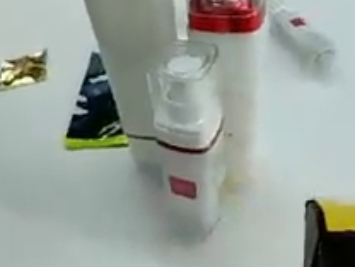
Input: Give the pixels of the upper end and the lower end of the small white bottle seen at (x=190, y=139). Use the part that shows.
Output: (x=182, y=41) and (x=194, y=237)
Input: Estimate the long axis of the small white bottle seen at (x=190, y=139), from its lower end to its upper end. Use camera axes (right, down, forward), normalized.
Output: x=-0.08, y=-0.79, z=-0.61
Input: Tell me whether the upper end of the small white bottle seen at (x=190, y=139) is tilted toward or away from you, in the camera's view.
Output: toward
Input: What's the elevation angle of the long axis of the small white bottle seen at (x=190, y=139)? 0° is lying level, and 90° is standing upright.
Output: 83 degrees
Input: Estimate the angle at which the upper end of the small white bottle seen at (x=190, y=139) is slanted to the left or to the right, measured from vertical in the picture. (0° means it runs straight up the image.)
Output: left by 3 degrees
